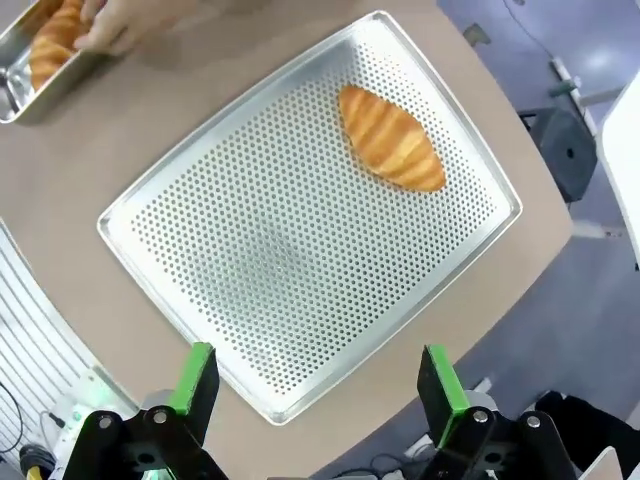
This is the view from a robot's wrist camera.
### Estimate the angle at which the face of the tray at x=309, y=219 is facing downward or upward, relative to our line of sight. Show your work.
Normal (right, down, forward): (0.16, 0.07, -0.98)
Result: down by 1 degree

